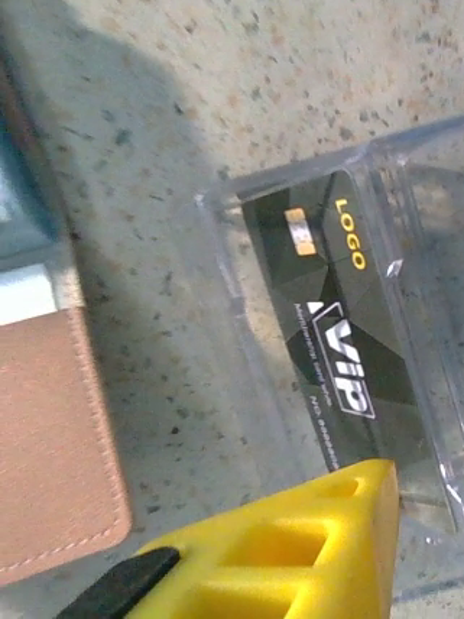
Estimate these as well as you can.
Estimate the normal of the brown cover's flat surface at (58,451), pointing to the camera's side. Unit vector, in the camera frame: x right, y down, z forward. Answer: (-0.22, -0.11, -0.97)
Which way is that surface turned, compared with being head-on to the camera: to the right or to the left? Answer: To the left.
